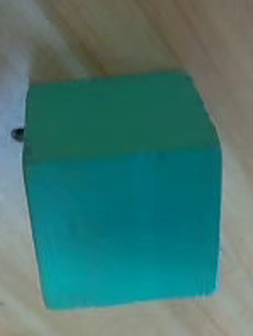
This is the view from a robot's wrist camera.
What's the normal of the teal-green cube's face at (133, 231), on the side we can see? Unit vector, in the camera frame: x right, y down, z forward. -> (0.11, 0.49, -0.86)
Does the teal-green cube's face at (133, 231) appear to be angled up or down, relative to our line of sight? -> Down
